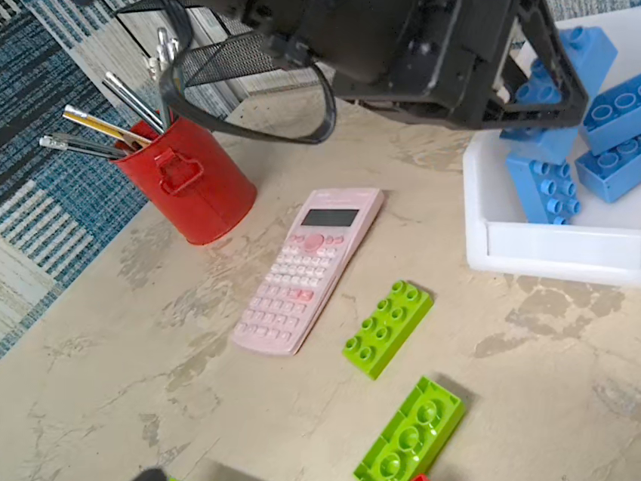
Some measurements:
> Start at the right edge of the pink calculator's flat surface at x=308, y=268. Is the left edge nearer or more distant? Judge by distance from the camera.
More distant.
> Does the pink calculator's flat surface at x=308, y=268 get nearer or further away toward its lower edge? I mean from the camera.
Nearer.
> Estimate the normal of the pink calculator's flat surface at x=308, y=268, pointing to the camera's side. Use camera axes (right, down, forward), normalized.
[-0.53, -0.63, -0.57]
